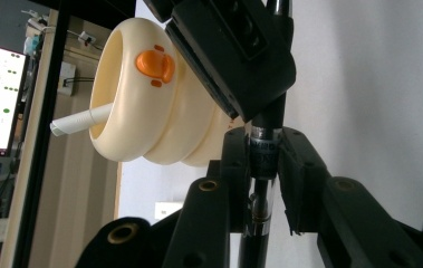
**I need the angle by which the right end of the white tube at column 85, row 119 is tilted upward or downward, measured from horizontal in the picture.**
Upward by 18 degrees.

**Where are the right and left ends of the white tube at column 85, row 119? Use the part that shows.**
column 115, row 110 and column 51, row 130

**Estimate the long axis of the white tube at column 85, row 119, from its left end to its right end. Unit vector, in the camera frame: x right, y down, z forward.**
(0.93, -0.35, 0.13)

